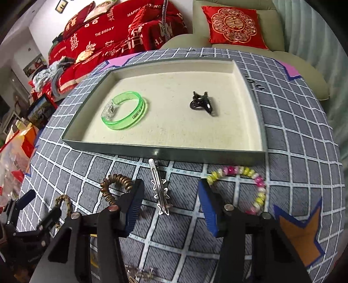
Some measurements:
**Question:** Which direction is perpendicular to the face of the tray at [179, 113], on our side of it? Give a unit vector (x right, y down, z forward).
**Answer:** (-0.15, -0.53, -0.83)

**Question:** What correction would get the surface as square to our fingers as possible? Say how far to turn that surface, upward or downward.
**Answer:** Turn it 44 deg down.

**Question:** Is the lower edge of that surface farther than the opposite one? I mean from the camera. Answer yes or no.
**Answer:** No.

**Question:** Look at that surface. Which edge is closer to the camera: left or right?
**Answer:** Right.

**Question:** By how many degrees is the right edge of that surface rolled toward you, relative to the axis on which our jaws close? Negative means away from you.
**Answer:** 10

